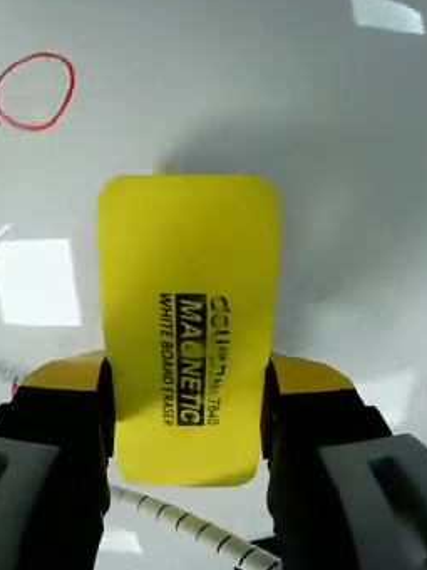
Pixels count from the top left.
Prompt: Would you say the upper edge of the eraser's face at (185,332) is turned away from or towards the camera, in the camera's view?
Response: Towards

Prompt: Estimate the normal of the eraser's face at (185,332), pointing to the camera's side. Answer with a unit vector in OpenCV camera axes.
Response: [0.06, 0.26, -0.96]

